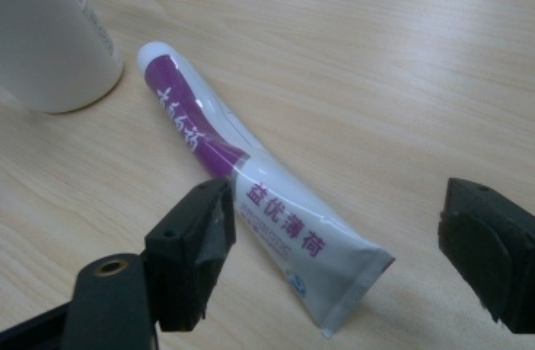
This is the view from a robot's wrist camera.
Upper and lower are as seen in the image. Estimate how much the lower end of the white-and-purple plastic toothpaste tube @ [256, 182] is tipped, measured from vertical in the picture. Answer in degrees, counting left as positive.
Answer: -40
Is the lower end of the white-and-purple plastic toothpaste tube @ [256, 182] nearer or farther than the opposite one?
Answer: nearer
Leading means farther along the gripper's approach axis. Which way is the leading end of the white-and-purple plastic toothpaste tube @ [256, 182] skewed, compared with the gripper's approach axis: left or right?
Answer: left
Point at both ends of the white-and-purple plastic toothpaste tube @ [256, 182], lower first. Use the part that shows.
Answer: [359, 308] and [143, 46]
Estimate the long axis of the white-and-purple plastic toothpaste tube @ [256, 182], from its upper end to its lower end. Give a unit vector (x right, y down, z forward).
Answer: [0.54, 0.63, -0.56]
